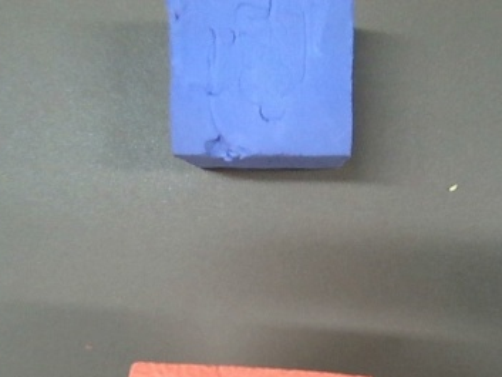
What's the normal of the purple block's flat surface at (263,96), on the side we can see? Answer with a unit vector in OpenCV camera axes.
x=-0.05, y=-0.06, z=-1.00
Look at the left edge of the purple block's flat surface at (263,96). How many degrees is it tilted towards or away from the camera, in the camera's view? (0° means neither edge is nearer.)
2 deg away
